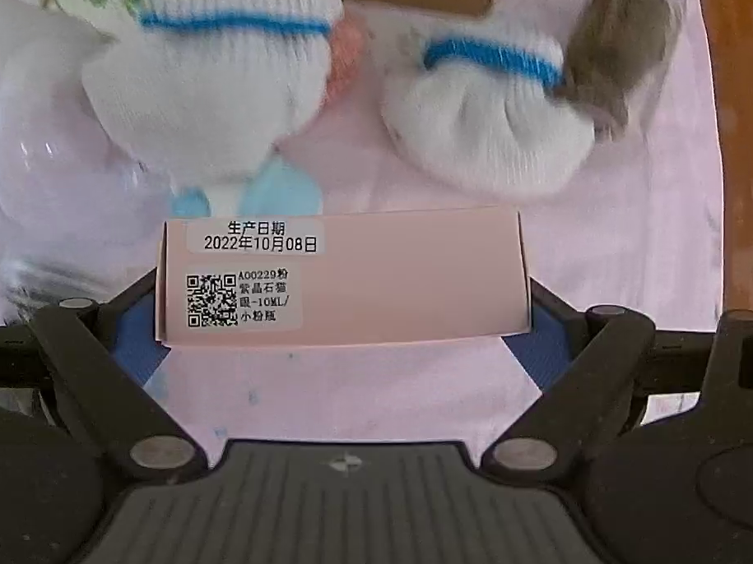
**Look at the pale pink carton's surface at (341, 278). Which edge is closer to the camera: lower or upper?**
lower

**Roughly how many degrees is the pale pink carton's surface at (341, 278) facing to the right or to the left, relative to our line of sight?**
1 deg right

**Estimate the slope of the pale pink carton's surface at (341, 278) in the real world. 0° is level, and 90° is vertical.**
3 deg

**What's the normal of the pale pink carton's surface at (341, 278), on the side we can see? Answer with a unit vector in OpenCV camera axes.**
x=0.06, y=-0.18, z=-0.98

